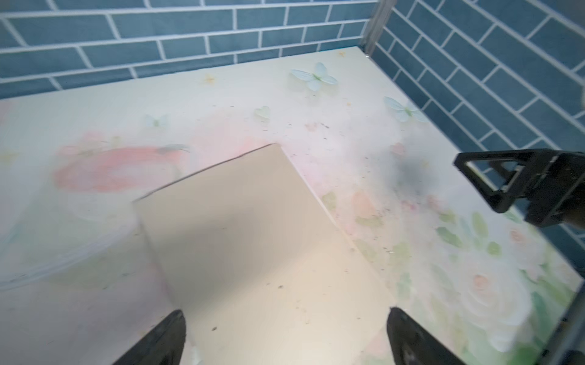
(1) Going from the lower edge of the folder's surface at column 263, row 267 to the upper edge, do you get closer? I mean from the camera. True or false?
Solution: false
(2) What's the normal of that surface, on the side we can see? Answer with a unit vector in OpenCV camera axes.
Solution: [0.23, -0.52, -0.82]
